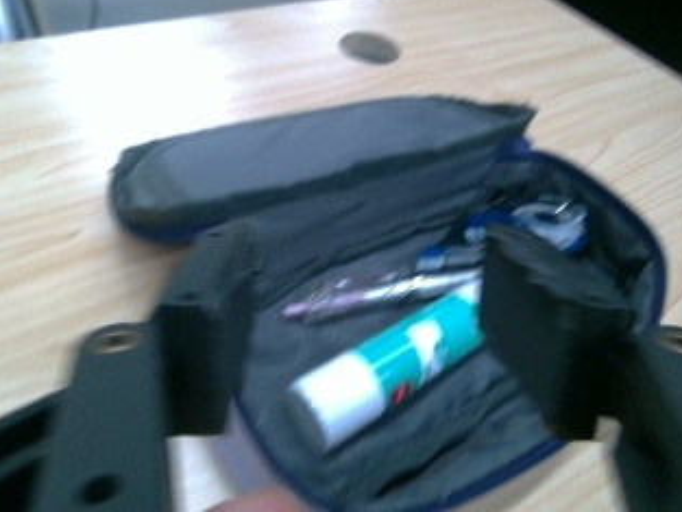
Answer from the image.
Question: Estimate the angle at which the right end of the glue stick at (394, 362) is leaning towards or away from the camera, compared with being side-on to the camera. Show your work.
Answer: Ends: right (490, 298); left (298, 427)
Axis, left to right (right, down, forward): [0.77, -0.38, 0.51]
Result: 31 deg away from the camera.

